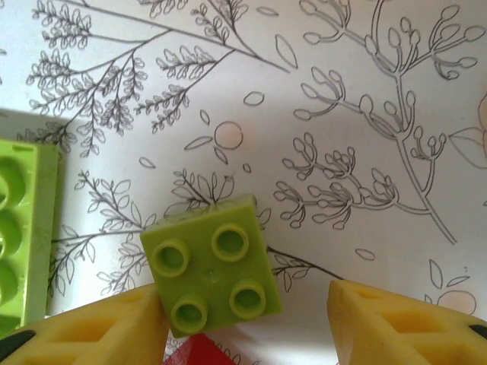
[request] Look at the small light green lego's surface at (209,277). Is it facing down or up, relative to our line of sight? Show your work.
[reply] Normal (right, down, forward): (0.00, 0.17, -0.99)
Result: down
